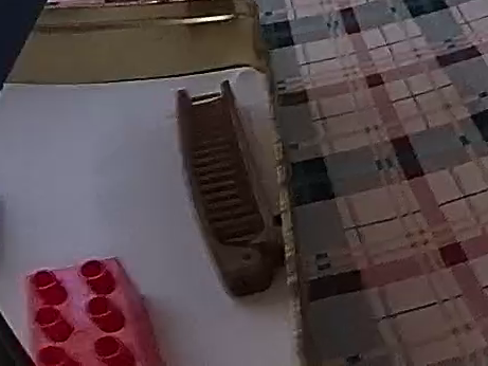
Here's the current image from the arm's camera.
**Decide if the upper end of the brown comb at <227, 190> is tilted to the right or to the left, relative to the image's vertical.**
left

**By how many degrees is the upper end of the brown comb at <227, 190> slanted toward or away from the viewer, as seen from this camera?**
away by 44°

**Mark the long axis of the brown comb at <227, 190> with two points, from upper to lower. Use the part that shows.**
<199, 86> and <258, 293>

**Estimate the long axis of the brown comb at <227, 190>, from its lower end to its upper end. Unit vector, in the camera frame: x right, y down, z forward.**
[-0.19, -0.70, 0.68]

